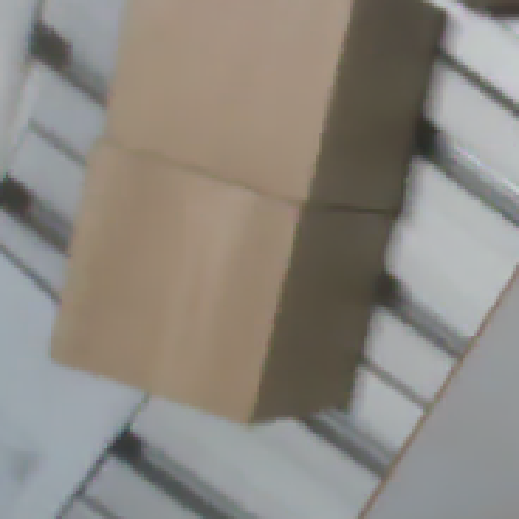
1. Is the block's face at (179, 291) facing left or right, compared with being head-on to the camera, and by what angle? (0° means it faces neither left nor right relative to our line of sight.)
30 degrees left
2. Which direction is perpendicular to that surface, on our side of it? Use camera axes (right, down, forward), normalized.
x=-0.45, y=0.03, z=-0.89
